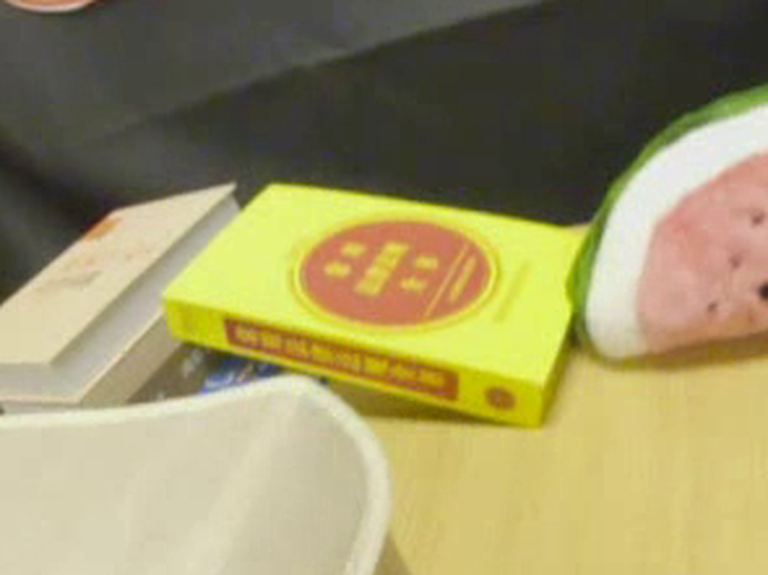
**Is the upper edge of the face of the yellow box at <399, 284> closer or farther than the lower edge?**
farther

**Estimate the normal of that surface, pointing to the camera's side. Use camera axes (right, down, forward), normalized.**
[-0.08, -0.77, -0.63]

